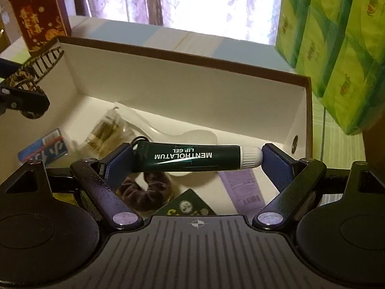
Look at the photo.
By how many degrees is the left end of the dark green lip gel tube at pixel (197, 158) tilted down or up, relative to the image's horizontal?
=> 0°.
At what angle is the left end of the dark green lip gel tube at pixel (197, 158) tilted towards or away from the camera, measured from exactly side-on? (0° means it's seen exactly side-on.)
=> 5° away.
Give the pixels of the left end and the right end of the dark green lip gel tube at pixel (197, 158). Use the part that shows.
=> (133, 156) and (262, 157)
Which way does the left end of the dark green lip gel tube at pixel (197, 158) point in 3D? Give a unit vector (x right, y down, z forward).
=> (-0.99, 0.00, 0.10)
